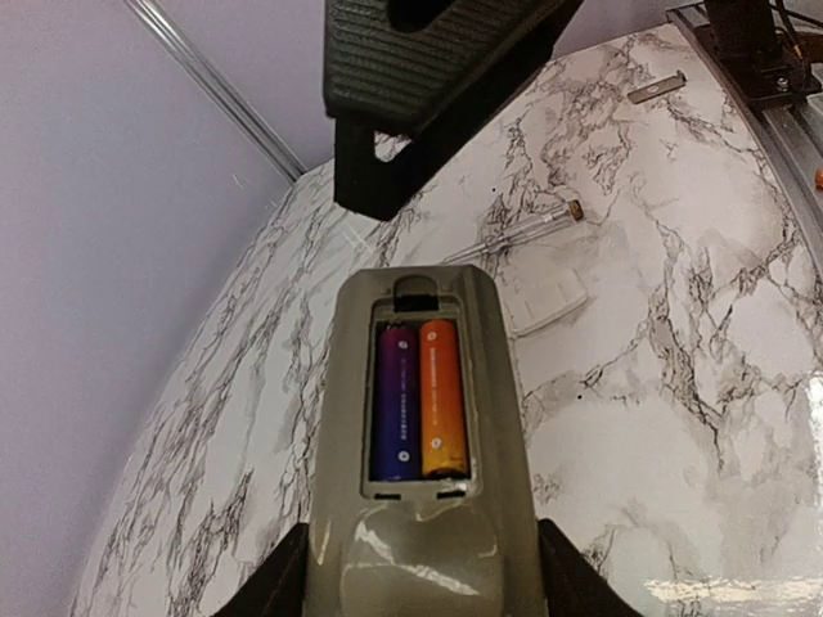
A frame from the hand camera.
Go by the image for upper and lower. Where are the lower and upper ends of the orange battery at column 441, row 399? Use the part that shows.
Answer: column 447, row 477 and column 435, row 321
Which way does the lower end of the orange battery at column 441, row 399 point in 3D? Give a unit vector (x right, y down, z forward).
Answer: (0.02, 0.71, -0.70)
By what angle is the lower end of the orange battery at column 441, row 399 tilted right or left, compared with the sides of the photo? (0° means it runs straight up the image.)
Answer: 5° right
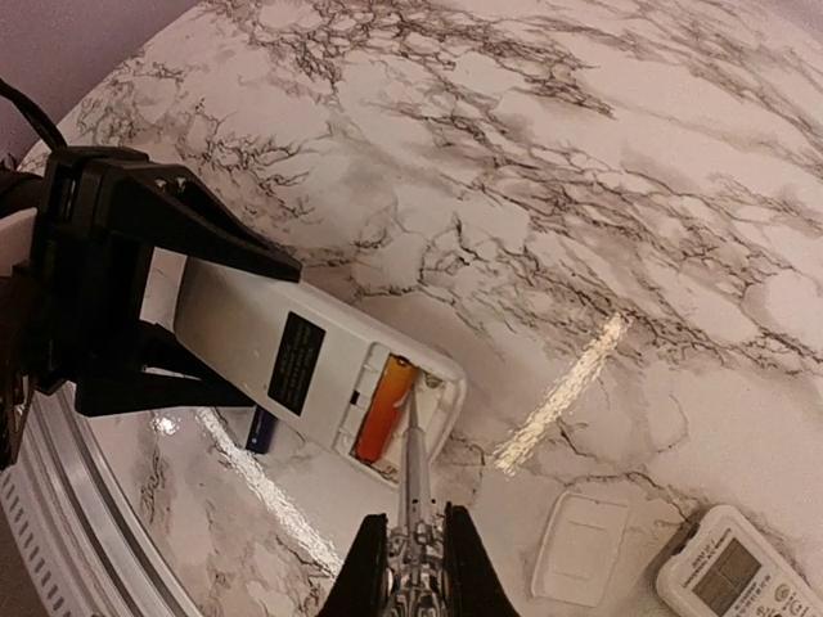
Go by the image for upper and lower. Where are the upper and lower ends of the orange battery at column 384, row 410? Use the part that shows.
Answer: column 403, row 358 and column 365, row 462
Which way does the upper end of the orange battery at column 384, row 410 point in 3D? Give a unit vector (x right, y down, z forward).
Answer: (0.32, -0.91, -0.28)
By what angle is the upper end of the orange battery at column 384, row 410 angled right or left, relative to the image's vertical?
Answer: 20° right
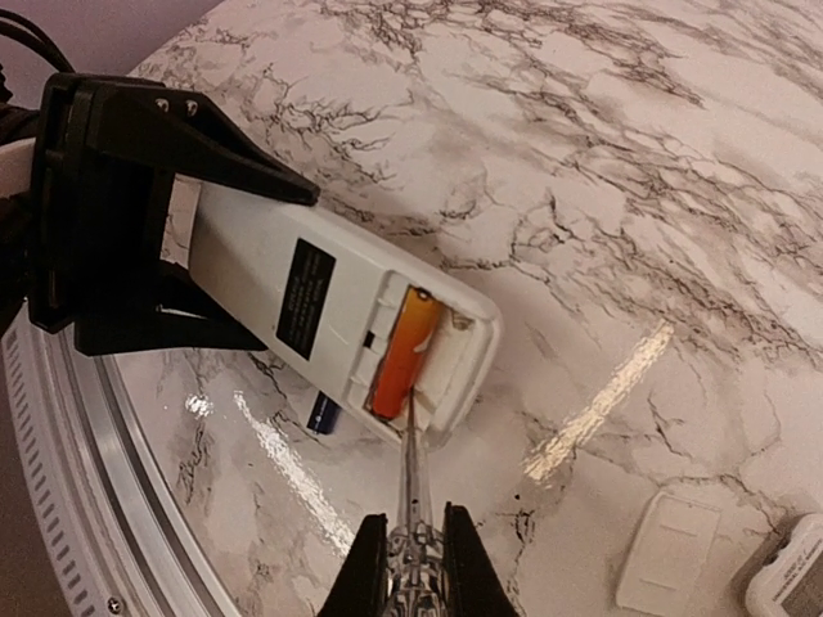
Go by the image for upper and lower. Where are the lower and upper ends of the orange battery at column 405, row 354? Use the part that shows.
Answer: column 383, row 418 and column 426, row 291
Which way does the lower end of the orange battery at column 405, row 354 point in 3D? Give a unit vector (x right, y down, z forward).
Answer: (-0.29, 0.87, 0.40)
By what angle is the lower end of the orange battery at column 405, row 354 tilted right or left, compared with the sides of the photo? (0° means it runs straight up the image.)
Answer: 19° left
